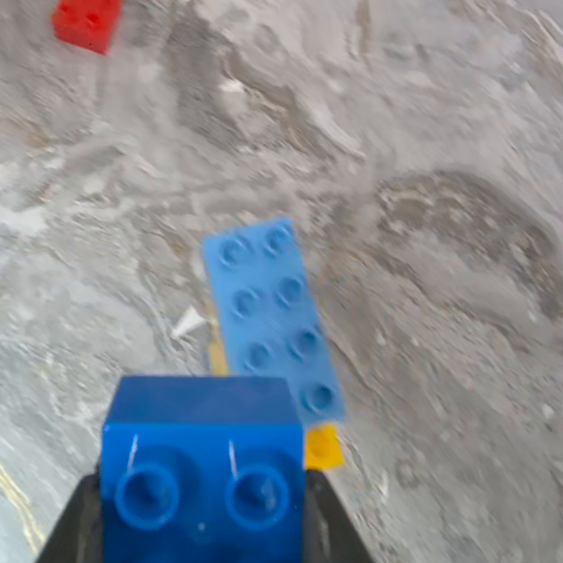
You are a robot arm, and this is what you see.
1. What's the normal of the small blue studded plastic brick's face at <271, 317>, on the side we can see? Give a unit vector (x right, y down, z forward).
[0.10, -0.13, -0.99]
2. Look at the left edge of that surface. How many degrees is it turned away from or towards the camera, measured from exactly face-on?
5° towards the camera
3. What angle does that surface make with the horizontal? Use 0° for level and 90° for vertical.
6°
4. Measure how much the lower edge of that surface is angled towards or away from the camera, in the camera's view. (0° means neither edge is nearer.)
4° towards the camera
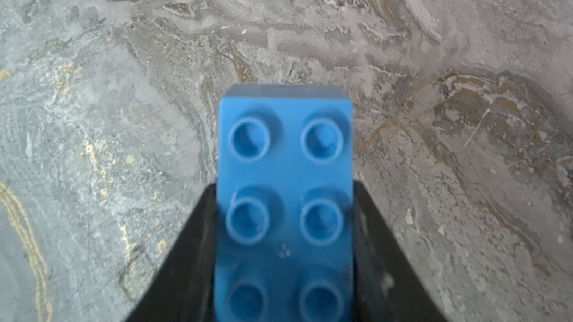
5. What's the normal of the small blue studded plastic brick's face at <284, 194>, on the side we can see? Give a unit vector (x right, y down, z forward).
[0.05, 0.24, -0.97]
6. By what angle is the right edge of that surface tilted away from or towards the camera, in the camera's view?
3° away from the camera
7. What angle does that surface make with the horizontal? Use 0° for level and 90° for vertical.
2°
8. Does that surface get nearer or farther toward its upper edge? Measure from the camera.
nearer
